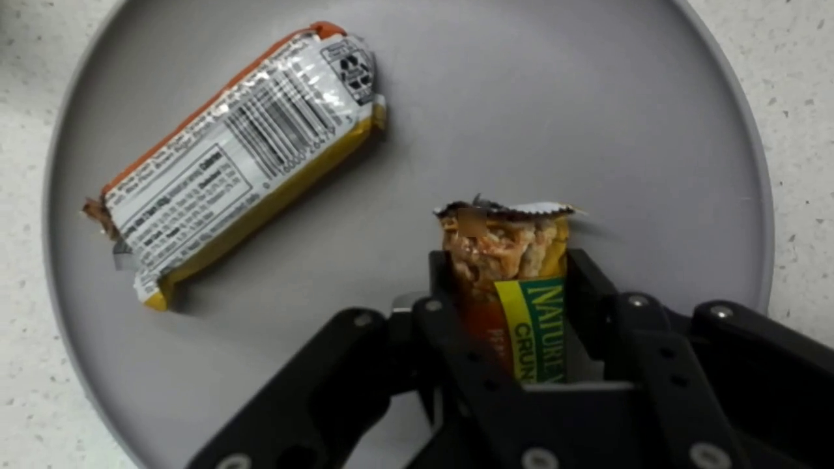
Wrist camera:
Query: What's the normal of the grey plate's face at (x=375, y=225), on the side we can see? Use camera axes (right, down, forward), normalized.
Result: [-0.08, 0.16, -0.98]
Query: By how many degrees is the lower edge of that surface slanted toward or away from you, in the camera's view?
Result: 8 degrees away
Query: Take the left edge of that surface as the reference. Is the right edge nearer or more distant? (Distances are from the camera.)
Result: nearer
